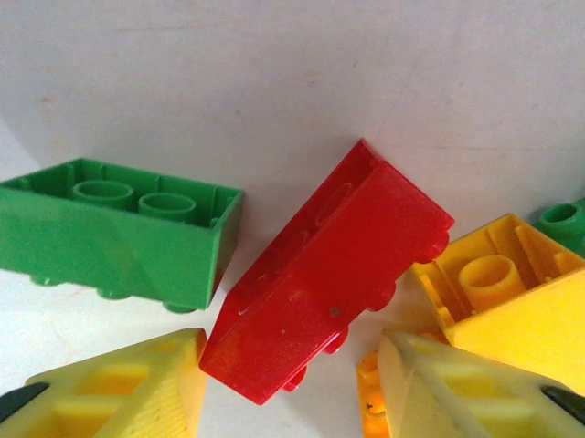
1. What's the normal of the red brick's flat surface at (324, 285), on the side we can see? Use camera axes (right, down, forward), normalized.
x=-0.08, y=0.33, z=-0.94
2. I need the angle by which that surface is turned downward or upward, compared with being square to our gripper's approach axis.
7 degrees upward
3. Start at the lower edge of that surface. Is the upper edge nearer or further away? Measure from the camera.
Nearer
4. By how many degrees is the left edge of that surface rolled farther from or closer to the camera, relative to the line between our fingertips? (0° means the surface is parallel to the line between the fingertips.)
4 degrees farther from the camera
